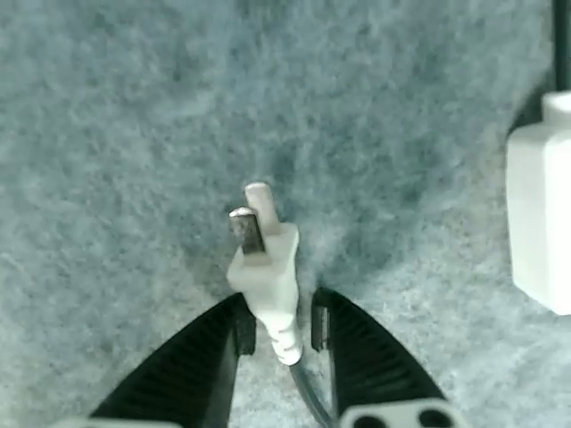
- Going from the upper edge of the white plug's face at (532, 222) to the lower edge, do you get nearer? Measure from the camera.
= nope
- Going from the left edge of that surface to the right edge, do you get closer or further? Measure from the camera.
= closer
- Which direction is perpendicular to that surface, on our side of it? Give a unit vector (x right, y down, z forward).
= (-0.93, 0.33, -0.18)
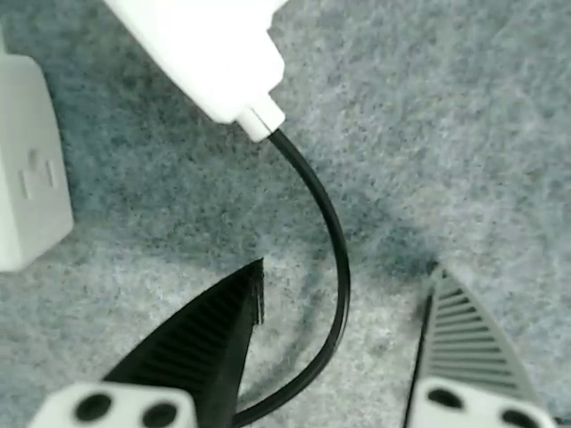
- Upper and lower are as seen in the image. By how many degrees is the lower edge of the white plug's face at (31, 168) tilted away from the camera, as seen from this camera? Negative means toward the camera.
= -3
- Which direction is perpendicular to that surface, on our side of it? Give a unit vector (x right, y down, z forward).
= (1.00, 0.00, -0.02)
